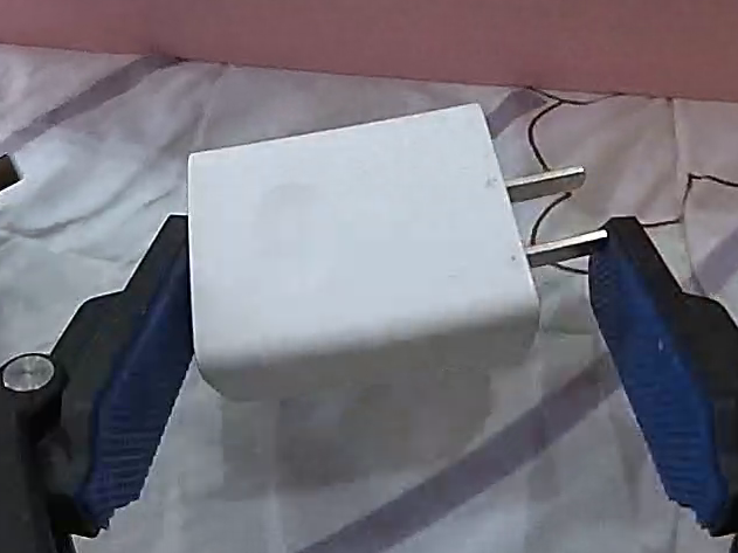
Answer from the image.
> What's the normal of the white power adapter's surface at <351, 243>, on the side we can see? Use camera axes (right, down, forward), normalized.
(-0.10, -0.40, -0.91)
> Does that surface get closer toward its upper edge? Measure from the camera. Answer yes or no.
No.
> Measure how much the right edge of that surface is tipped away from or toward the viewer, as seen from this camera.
8 degrees toward.
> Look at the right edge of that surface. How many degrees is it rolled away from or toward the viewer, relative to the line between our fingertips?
4 degrees toward.
